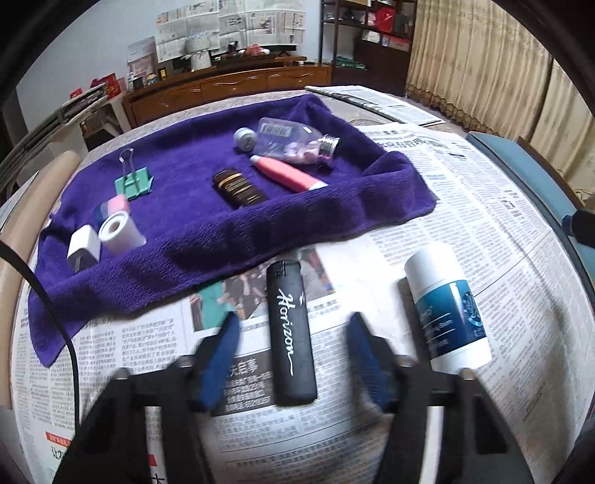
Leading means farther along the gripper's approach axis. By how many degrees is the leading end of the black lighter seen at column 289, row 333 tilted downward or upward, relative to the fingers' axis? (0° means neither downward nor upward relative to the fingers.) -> 41° up
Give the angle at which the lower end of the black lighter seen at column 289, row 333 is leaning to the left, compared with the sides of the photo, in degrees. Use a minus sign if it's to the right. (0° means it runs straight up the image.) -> -6
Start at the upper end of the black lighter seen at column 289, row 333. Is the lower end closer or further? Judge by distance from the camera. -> closer
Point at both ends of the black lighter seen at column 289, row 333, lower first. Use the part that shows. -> column 296, row 405 and column 282, row 260
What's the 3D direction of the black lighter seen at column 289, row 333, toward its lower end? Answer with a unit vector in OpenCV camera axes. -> (0.11, 0.79, -0.61)
